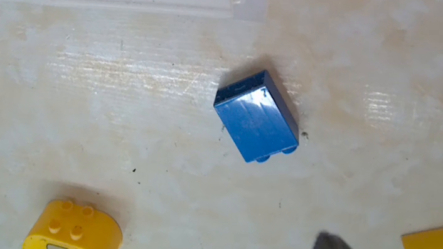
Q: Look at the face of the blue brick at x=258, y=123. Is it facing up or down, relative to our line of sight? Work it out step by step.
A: Normal (right, down, forward): (-0.14, 0.56, -0.82)
Result: down
